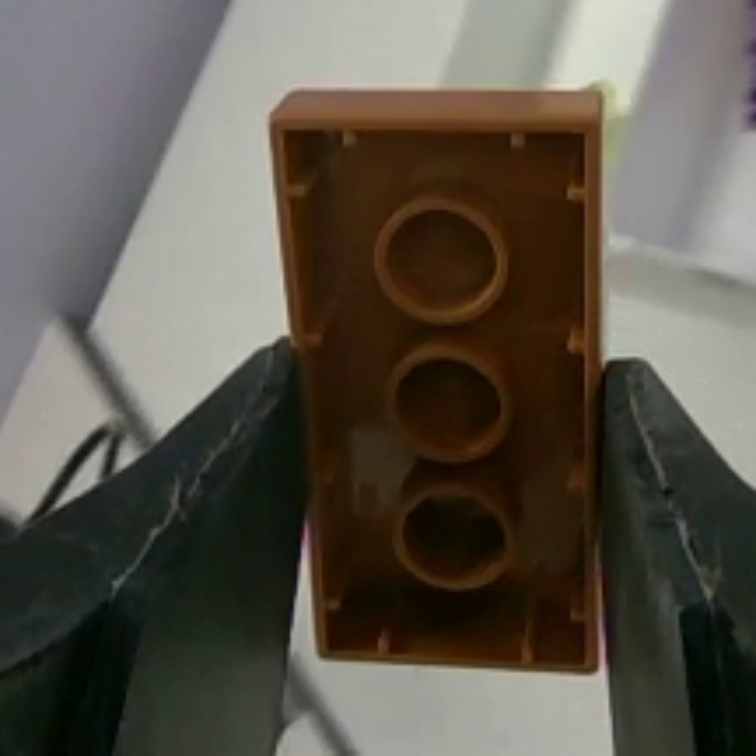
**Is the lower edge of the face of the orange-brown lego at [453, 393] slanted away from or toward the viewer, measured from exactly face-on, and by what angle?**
Away by 26 degrees

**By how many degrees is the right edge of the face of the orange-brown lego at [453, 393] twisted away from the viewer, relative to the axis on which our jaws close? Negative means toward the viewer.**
-5

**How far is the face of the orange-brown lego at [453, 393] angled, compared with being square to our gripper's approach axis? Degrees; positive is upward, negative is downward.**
31

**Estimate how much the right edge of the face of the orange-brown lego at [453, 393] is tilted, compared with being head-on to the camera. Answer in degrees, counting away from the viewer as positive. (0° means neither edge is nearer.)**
-9

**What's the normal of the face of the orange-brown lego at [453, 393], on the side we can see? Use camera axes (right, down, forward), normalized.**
[-0.19, 0.43, -0.88]

